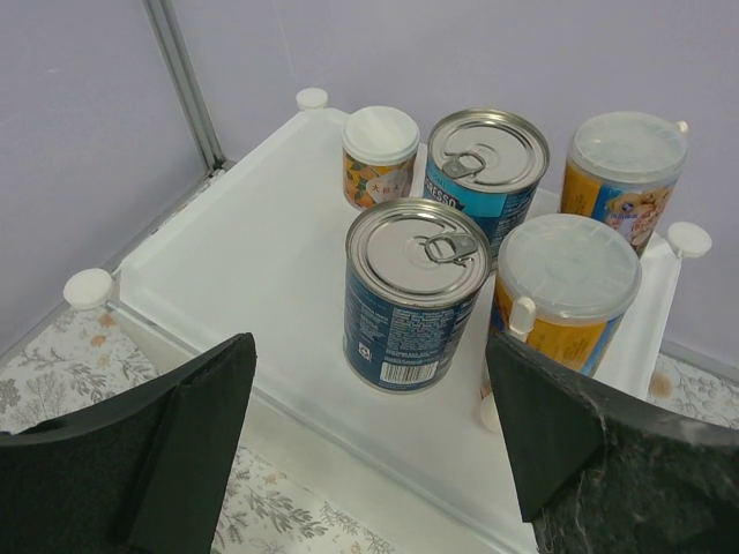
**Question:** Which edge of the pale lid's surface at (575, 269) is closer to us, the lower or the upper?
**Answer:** Lower.

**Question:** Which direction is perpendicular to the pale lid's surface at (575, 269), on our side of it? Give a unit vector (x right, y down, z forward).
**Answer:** (-0.05, -0.59, -0.80)

